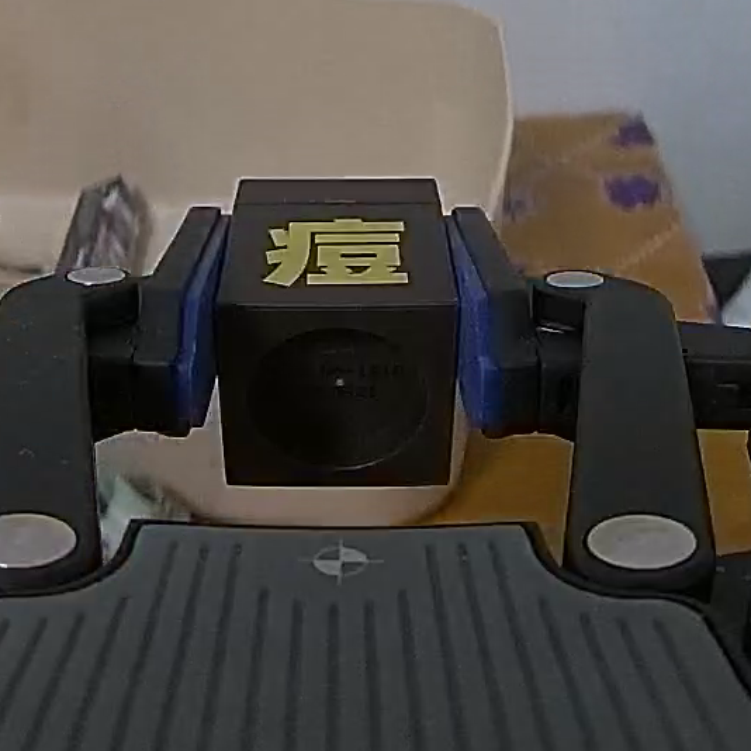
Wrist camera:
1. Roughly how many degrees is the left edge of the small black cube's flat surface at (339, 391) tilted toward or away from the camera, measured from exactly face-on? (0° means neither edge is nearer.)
2 deg away
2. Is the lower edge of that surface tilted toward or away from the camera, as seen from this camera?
away
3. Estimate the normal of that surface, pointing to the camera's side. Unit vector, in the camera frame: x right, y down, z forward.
(0.01, 0.58, -0.82)
